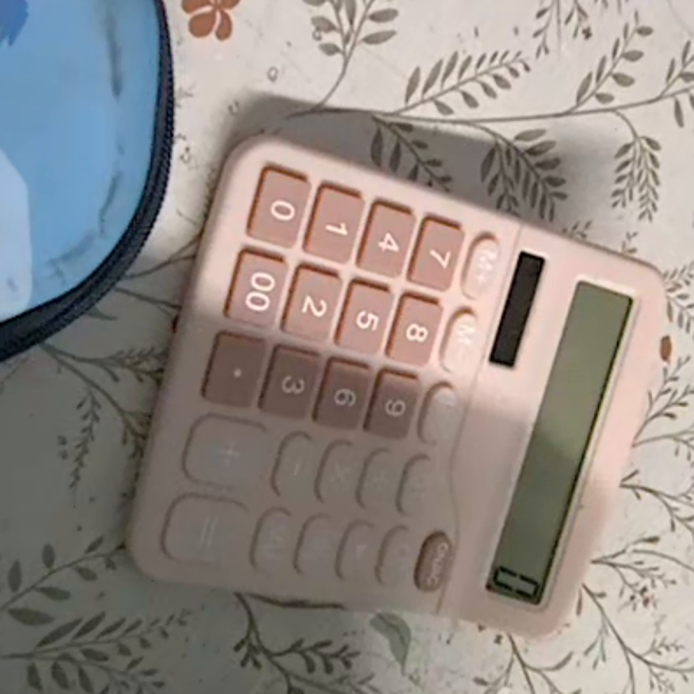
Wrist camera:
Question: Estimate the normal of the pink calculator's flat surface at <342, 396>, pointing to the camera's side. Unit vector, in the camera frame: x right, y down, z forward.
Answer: [0.41, 0.25, -0.88]

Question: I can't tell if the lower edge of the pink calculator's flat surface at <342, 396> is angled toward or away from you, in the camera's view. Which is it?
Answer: Away.

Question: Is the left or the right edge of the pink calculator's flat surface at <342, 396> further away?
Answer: Right.

